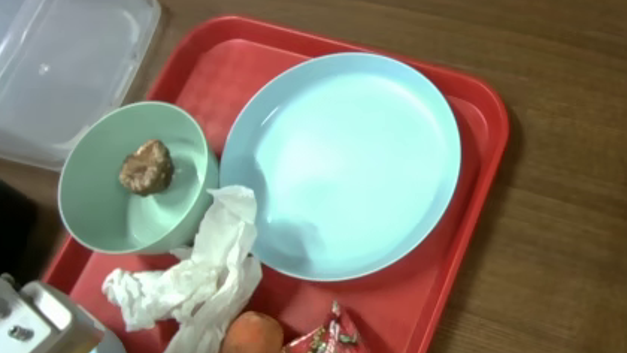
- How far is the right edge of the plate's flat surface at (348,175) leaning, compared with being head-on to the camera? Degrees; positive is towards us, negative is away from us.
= 18
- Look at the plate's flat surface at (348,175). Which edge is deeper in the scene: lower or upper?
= The upper edge
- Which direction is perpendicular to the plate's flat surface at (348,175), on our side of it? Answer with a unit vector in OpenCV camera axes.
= [-0.34, -0.39, -0.85]
